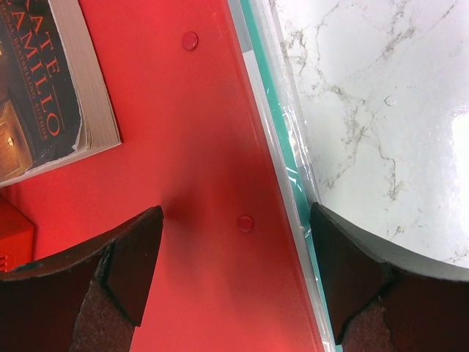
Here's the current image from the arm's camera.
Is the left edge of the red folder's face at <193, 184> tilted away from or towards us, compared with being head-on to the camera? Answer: away
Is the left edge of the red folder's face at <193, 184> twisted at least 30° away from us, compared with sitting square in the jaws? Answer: nope
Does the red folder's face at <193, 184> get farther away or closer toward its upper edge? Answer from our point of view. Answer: closer
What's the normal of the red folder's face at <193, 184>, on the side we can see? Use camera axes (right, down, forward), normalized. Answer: (-0.34, 0.18, -0.92)
